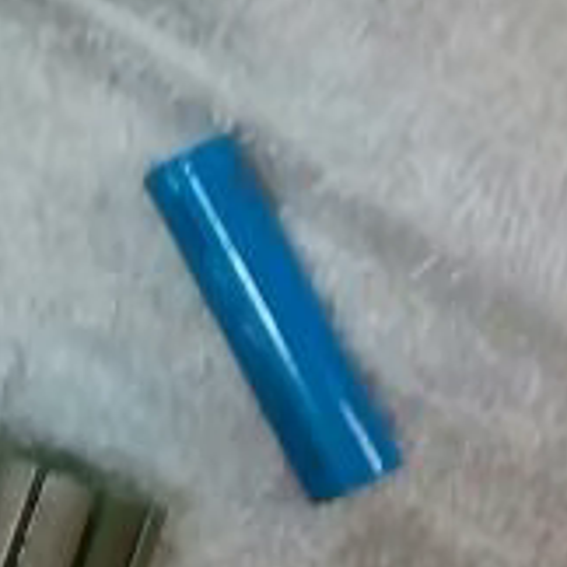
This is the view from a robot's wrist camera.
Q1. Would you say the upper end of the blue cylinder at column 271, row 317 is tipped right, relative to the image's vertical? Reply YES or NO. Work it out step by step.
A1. Ends: upper column 187, row 151; lower column 358, row 487
Result: NO

